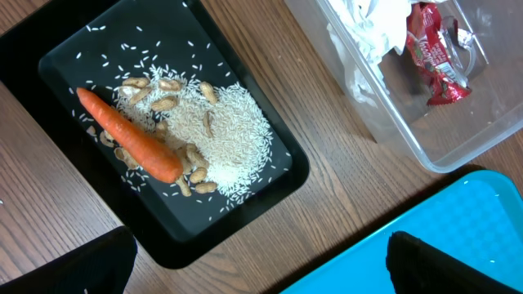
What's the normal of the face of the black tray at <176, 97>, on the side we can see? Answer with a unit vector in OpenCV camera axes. [0.05, 0.12, -0.99]
